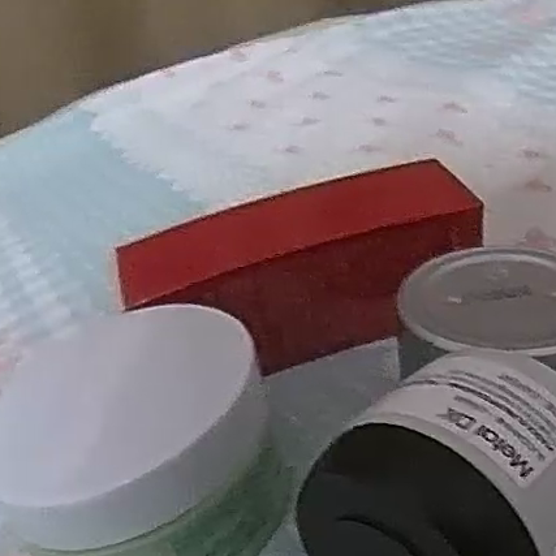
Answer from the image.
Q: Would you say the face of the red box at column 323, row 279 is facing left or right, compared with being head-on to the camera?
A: right
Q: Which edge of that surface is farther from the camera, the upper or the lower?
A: lower
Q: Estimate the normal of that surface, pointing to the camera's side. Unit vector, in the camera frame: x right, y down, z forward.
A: (0.22, 0.34, -0.91)
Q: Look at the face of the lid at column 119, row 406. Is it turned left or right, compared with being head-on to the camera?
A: left
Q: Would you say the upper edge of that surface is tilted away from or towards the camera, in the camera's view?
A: away
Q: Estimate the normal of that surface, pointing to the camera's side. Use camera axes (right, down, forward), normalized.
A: (-0.18, -0.84, -0.51)
